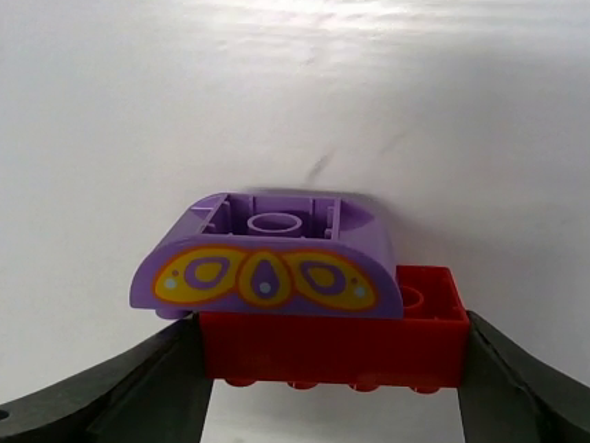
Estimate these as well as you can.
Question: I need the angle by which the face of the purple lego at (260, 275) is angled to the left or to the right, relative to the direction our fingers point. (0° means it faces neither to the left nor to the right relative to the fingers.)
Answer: 0°.

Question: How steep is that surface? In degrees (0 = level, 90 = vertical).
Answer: 7°.

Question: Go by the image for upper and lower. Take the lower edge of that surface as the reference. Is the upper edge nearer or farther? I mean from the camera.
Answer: Nearer.

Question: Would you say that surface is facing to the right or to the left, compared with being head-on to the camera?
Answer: Left.

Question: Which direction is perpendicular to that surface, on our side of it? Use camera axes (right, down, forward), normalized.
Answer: x=-0.12, y=0.32, z=-0.94

